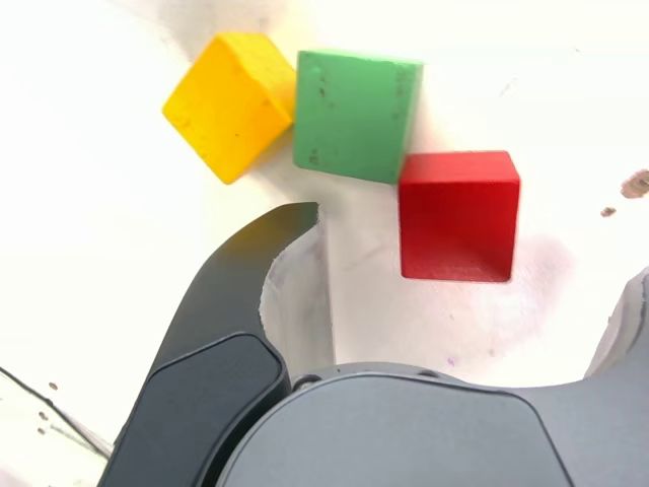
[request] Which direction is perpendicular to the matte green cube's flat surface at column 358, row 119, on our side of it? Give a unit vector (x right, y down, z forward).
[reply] [-0.27, 0.43, -0.86]
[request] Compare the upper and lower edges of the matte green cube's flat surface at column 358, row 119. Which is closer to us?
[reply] upper
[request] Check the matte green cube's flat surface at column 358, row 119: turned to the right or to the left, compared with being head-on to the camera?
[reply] left
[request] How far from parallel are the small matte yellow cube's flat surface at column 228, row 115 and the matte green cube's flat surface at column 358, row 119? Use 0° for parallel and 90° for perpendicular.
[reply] 0°
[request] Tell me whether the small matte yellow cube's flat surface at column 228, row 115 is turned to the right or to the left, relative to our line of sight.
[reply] left
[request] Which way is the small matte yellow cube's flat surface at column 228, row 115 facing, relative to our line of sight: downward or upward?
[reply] down
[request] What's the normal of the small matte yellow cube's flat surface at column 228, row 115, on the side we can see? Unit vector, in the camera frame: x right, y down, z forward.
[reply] [-0.27, 0.43, -0.86]
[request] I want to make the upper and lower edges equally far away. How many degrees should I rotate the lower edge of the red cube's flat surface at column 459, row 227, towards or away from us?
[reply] turn it towards us by 23°
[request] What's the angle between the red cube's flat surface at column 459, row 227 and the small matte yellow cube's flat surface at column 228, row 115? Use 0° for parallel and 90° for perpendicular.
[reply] 1°
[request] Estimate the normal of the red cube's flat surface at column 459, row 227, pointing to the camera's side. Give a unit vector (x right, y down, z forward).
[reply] [-0.26, 0.43, -0.87]
